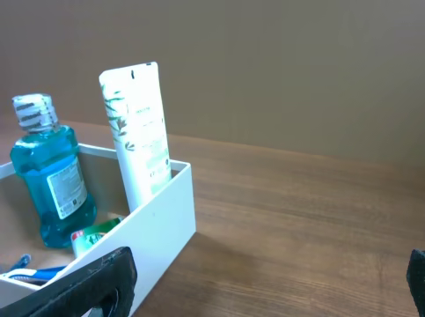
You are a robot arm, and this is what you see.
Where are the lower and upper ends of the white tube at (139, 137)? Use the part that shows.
(150, 208) and (127, 61)

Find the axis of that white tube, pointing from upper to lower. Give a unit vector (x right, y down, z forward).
x=0.06, y=0.93, z=0.36

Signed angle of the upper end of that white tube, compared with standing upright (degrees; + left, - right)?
0

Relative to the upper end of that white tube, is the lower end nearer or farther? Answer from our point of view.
farther

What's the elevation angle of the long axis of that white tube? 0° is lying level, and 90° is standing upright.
84°

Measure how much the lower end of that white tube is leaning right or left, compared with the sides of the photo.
9° right

